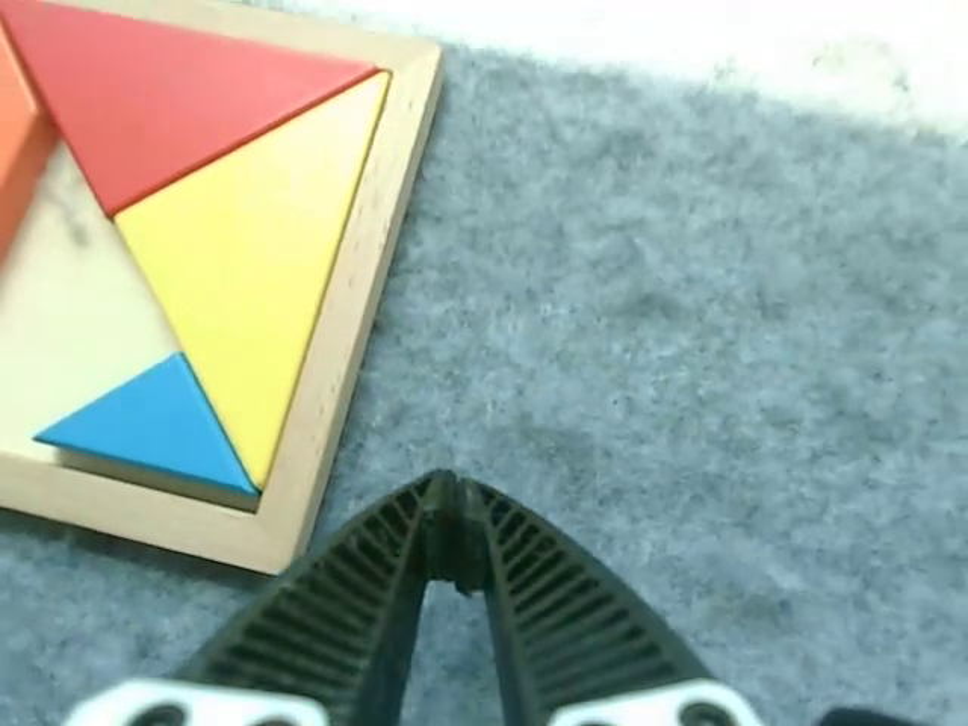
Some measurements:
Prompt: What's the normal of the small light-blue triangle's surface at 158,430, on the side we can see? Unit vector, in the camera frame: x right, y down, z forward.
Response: [-0.02, -0.20, -0.98]

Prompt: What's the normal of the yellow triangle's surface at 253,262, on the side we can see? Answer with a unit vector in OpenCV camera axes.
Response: [-0.01, -0.21, -0.98]

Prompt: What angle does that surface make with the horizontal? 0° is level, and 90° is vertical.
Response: 1 degree

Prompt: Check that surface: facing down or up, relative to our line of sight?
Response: up

